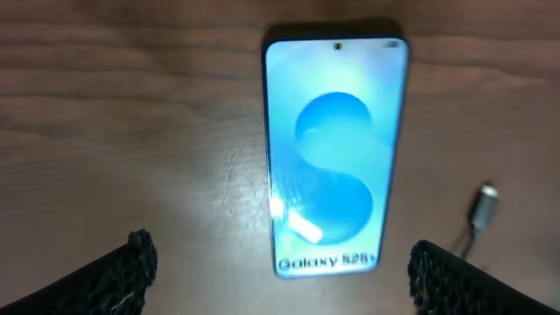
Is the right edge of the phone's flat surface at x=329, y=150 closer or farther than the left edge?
farther

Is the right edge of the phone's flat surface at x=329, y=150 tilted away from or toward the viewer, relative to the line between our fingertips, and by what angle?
6° away

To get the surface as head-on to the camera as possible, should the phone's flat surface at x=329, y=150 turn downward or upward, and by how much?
turn it 23° up

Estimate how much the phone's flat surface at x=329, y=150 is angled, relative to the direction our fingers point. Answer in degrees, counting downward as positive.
-2

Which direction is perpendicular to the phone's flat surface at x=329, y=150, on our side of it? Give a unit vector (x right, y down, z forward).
[0.09, 0.40, -0.91]

